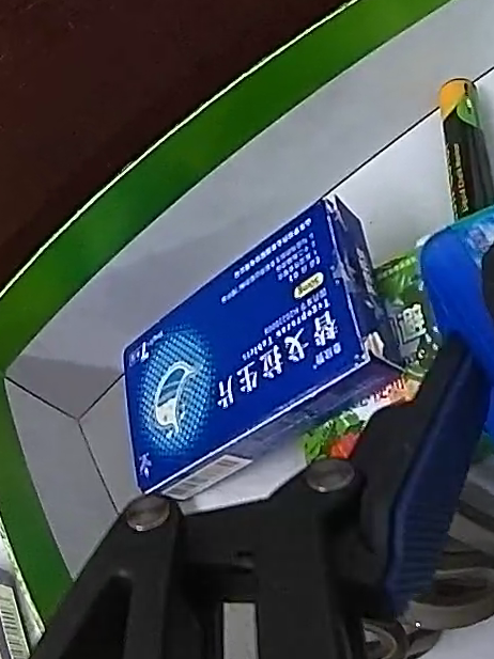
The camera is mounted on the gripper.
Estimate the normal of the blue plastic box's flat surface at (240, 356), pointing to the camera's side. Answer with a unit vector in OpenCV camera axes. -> (-0.71, -0.27, -0.66)
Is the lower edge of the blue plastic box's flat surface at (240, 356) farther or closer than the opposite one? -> Closer
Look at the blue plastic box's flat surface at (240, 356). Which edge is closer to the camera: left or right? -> Right
